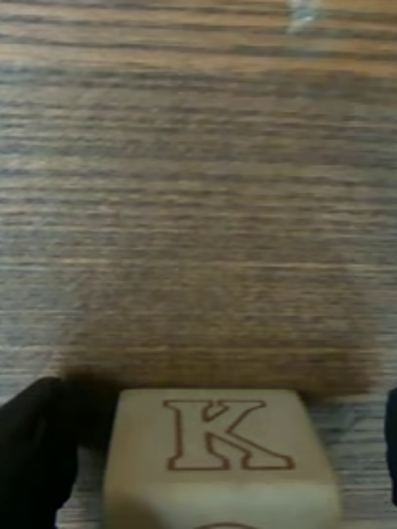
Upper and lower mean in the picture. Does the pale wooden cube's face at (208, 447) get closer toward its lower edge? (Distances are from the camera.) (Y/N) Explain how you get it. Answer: Normal (right, down, forward): x=0.04, y=-0.97, z=-0.24
Result: Y
